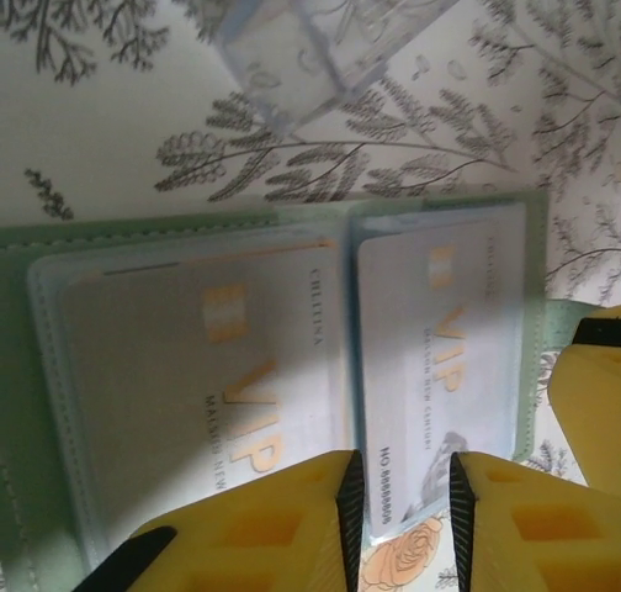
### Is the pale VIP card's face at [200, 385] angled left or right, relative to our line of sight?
right

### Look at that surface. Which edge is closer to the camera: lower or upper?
the upper edge

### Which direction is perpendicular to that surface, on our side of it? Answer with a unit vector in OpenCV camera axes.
x=0.49, y=0.18, z=-0.85

